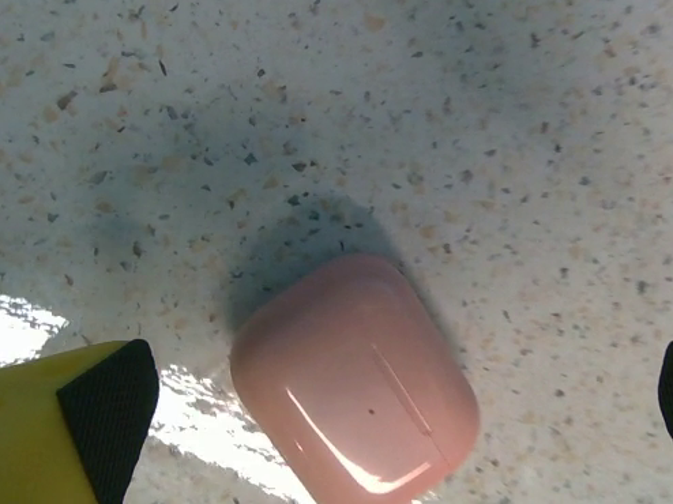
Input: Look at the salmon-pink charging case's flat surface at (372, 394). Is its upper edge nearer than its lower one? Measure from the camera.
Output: Yes
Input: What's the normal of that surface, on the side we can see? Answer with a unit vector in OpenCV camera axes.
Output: x=0.14, y=0.24, z=-0.96
